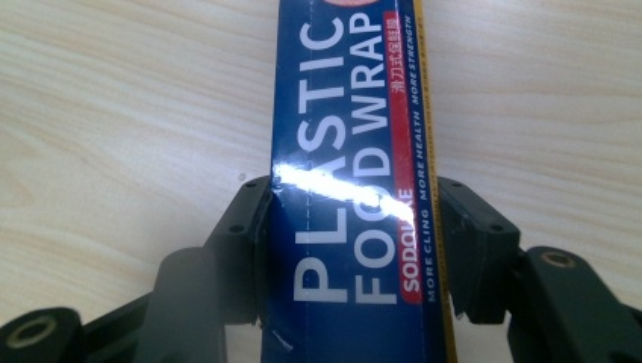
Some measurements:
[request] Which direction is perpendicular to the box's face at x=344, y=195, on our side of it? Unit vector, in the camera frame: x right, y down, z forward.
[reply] [-0.19, -0.35, -0.92]
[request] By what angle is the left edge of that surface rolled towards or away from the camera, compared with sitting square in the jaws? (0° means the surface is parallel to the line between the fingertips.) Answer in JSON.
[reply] {"direction": "away", "degrees": 12}
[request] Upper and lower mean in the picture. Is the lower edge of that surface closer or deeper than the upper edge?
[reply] Closer
